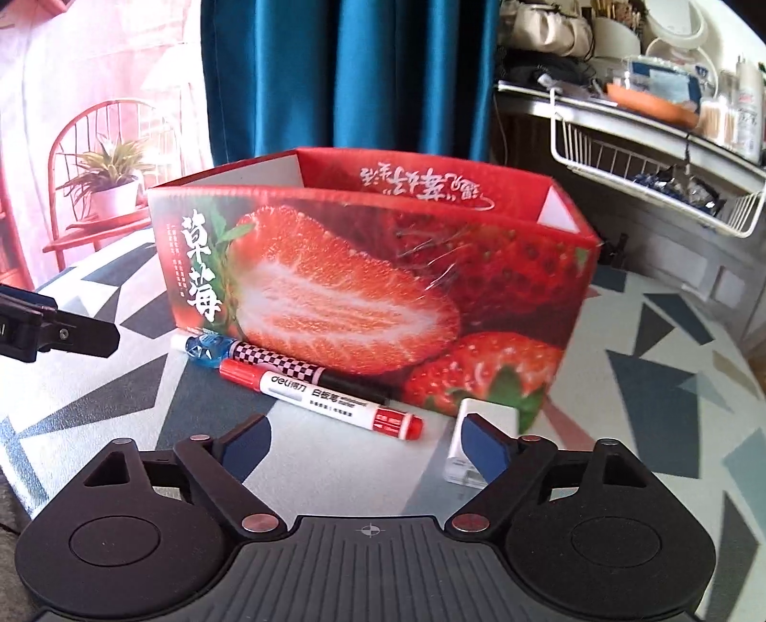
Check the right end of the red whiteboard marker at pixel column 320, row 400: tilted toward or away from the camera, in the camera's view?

toward

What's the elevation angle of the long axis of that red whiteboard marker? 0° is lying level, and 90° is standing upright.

1 degree

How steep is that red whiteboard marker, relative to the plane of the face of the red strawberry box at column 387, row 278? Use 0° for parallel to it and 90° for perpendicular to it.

0 degrees

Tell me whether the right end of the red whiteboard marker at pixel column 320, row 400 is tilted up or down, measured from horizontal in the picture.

down

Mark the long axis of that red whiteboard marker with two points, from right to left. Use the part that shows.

column 421, row 431 and column 220, row 364

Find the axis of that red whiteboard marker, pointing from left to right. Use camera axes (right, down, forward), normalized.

x=0.94, y=0.20, z=-0.29

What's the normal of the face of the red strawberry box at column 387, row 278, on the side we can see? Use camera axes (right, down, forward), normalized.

x=-0.35, y=0.46, z=-0.82

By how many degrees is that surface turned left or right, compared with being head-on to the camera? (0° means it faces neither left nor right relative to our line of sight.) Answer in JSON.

{"direction": "left", "degrees": 21}

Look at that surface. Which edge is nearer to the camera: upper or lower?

upper

